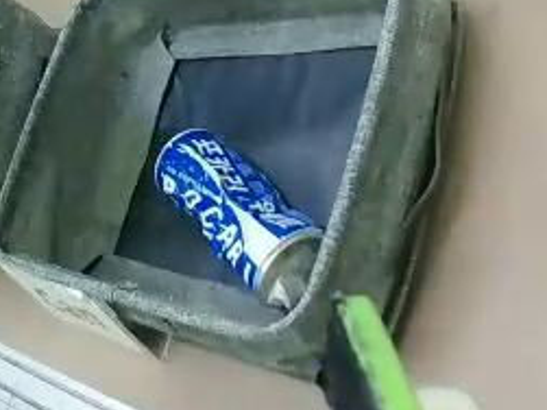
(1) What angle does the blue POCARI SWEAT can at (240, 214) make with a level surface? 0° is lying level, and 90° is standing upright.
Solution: 4°
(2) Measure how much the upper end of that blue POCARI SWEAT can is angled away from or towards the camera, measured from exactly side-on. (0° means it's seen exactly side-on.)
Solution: 37° away from the camera
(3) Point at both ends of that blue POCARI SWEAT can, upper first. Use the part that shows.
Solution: (171, 138) and (309, 290)
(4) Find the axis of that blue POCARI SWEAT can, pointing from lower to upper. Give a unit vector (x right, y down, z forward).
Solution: (-0.57, -0.58, 0.58)
